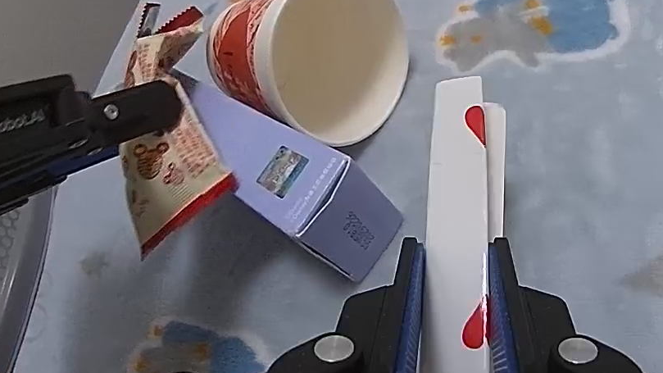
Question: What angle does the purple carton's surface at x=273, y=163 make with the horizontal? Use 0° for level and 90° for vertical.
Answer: 1 degree

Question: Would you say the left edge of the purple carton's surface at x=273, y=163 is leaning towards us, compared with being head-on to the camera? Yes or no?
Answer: no

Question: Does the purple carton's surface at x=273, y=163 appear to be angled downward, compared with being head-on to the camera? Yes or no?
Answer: no

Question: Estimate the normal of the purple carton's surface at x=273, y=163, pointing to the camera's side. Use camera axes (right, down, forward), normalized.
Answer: x=-0.49, y=-0.46, z=-0.74

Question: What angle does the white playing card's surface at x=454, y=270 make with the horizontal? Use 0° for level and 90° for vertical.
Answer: 13 degrees

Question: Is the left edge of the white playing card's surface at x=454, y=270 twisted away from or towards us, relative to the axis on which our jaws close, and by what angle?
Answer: away from us by 7 degrees

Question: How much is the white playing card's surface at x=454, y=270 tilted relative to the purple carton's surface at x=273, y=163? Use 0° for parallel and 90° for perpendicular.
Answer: 12 degrees

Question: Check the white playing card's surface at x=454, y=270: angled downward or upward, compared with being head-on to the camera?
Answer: upward

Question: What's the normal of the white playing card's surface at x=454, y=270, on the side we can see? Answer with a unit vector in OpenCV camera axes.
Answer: x=-0.33, y=-0.38, z=-0.86

